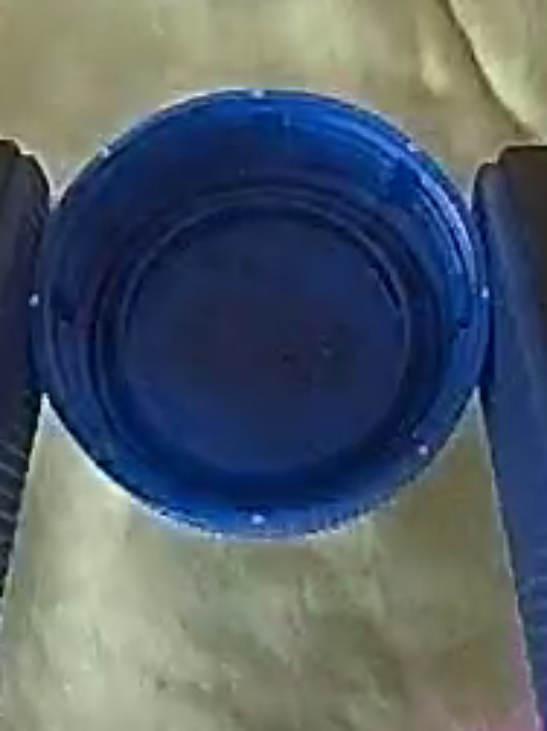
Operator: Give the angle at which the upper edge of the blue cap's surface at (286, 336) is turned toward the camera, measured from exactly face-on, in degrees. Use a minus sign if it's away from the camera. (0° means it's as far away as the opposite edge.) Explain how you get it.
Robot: Normal (right, down, forward): (-0.02, -0.06, -1.00)
Result: -4
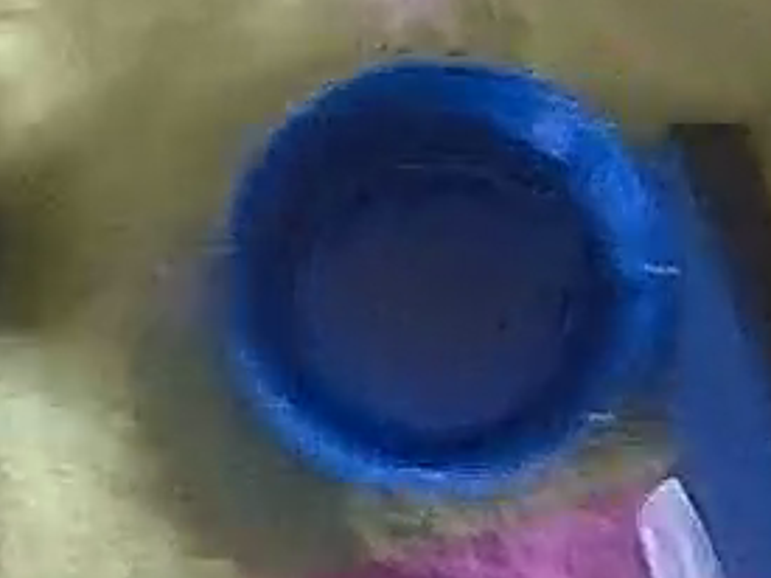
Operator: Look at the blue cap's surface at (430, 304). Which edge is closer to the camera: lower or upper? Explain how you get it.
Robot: Normal (right, down, forward): (0.08, -0.23, -0.97)
Result: lower
